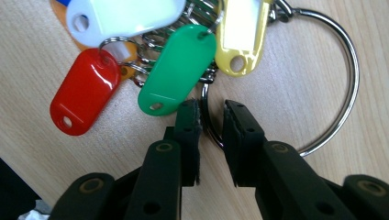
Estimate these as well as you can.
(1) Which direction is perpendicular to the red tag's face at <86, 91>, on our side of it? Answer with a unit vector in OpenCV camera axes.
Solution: (0.06, 0.35, -0.93)
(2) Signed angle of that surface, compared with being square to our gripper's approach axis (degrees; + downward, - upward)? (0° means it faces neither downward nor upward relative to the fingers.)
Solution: 3
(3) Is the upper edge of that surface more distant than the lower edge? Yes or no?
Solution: No.
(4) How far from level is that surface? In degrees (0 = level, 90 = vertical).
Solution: 5°.
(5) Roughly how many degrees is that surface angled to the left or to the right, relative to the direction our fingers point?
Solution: Right by 3°.
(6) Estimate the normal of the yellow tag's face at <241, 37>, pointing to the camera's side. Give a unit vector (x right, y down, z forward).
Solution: (0.13, 0.31, -0.94)
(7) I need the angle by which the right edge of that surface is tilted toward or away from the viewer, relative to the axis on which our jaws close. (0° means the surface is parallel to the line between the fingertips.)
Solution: Away by 7°.
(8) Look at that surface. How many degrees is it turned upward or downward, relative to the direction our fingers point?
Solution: 0°.
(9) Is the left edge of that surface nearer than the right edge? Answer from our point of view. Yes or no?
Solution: Yes.
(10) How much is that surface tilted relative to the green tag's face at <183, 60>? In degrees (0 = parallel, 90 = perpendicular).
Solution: 15°.
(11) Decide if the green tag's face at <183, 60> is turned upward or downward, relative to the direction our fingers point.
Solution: Down.
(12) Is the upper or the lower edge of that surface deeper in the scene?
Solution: Lower.
